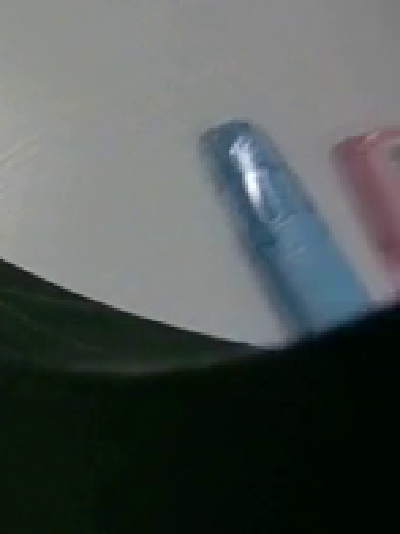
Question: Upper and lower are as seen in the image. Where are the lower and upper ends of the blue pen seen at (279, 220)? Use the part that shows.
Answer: (339, 325) and (225, 123)

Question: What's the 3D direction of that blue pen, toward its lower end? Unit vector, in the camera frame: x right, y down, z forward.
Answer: x=0.38, y=0.92, z=0.00

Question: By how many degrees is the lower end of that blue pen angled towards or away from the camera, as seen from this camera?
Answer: 1 deg towards the camera.

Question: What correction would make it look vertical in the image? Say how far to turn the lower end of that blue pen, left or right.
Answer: Turn it 30 deg left.

